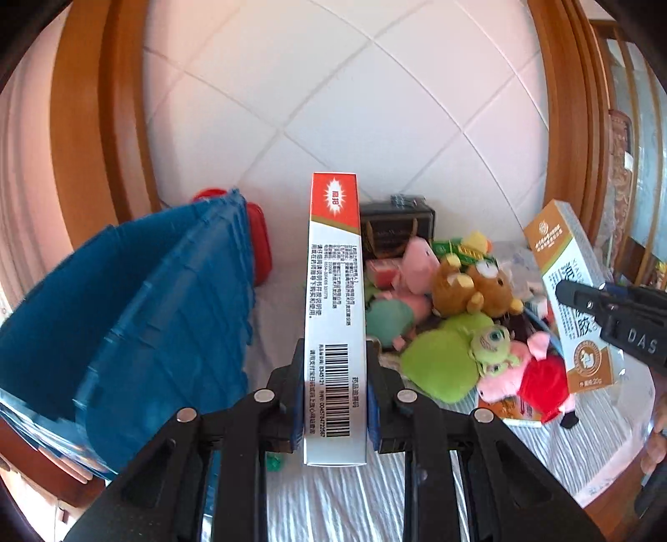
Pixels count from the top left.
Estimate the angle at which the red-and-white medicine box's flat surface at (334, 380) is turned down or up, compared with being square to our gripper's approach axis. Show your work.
Normal (right, down, forward): (0.00, -0.46, -0.89)
Fingers: (-0.01, -0.22, 0.97)
Result: 40° up
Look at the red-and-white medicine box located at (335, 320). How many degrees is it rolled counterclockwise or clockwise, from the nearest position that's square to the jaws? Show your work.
Ends: upper (333, 172); lower (336, 466)
Axis, lower to upper (right, down, forward): (-0.01, -0.90, 0.44)
Fingers: (-0.01, -0.22, 0.97)
Result: 1° counterclockwise
